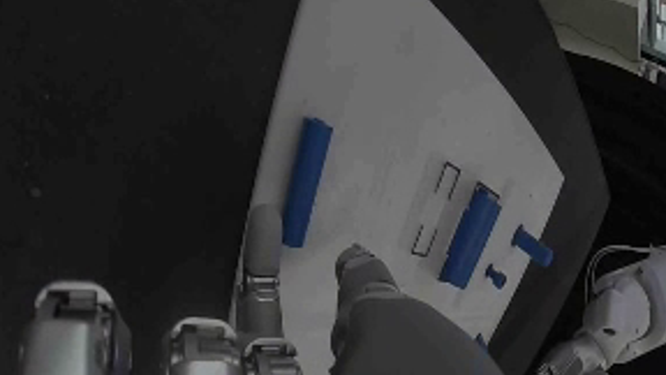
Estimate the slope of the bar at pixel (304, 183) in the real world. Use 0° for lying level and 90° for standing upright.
0 degrees

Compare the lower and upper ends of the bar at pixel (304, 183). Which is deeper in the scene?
Lower

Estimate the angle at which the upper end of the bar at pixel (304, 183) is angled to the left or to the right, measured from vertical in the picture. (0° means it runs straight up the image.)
13 degrees right

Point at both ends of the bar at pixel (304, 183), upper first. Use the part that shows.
(319, 119) and (290, 247)

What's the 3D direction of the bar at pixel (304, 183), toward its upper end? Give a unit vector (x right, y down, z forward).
[0.29, -0.94, -0.18]

